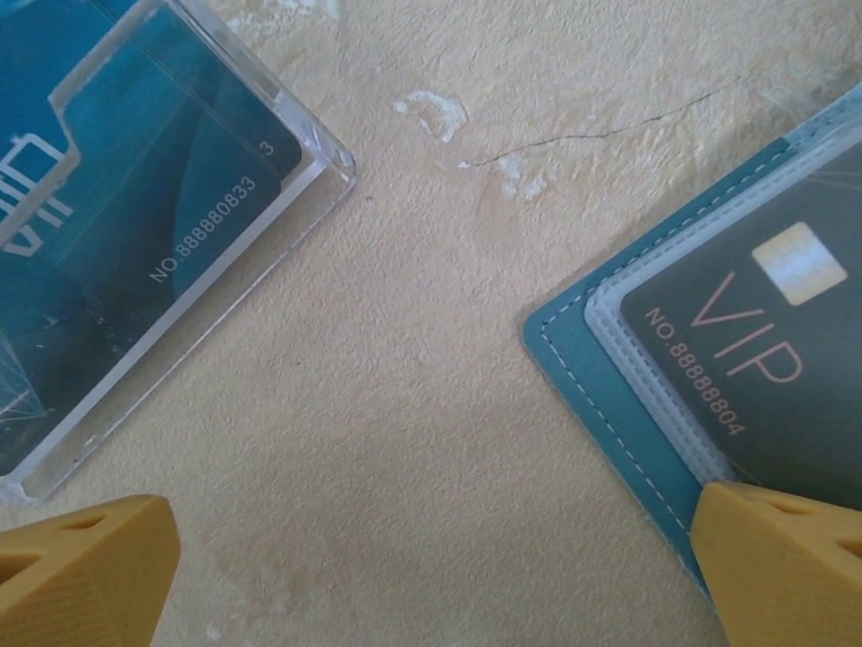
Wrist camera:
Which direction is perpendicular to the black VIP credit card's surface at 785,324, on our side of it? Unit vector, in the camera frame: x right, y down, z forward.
[-0.19, -0.07, -0.98]
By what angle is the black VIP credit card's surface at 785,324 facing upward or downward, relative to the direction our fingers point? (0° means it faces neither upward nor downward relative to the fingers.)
up by 30°
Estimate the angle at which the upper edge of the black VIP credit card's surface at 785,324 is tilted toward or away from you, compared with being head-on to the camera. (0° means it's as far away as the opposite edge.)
away by 4°
